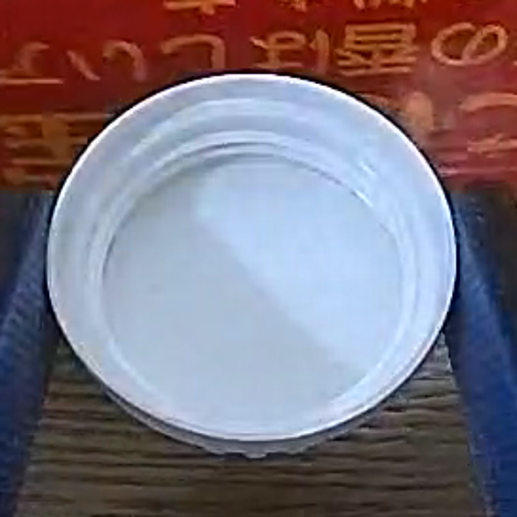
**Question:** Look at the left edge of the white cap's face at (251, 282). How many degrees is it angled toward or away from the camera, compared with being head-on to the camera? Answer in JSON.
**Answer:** {"direction": "away", "degrees": 1}

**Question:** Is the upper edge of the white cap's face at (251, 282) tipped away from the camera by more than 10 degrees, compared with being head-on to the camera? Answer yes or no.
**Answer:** yes

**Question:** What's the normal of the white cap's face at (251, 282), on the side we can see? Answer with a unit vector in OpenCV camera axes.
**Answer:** (-0.01, -0.34, -0.94)

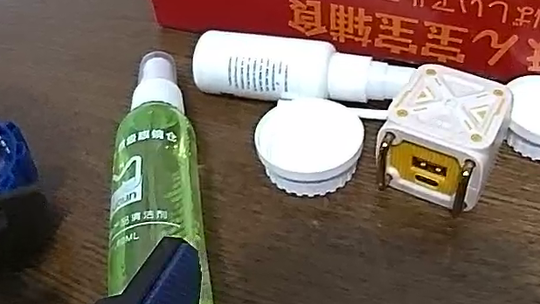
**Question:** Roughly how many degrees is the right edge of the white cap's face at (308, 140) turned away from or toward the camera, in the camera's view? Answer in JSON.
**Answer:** {"direction": "toward", "degrees": 6}

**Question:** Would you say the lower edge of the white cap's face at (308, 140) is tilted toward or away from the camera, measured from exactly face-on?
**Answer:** toward

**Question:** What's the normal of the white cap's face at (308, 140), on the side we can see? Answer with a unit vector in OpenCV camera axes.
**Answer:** (-0.13, -0.65, -0.75)

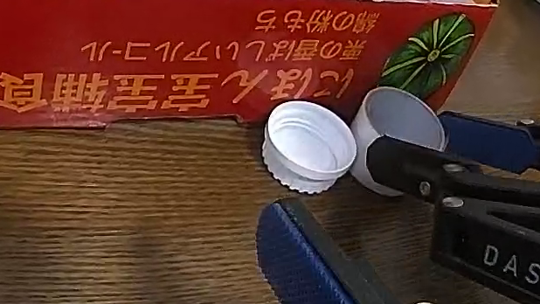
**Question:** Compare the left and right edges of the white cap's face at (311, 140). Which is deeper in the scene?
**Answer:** right

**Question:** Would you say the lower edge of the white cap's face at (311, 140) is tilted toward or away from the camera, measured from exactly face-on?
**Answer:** toward

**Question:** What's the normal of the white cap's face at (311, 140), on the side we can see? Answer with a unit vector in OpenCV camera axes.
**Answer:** (0.25, -0.51, -0.83)

